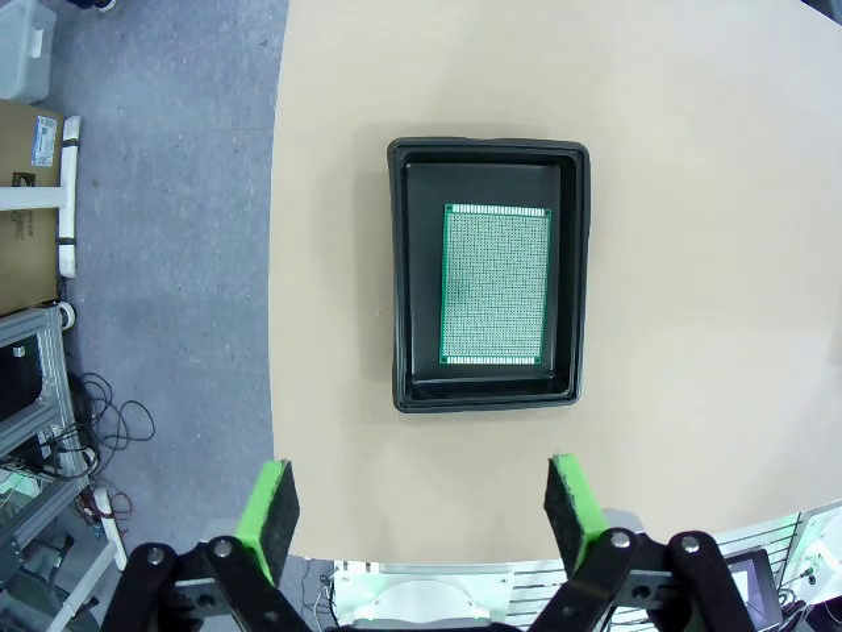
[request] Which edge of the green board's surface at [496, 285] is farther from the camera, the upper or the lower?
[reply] Lower
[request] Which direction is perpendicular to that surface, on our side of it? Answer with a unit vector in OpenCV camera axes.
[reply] [0.03, 0.21, -0.98]
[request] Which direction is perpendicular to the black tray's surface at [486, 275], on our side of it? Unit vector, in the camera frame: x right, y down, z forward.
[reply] [0.04, 0.21, -0.98]
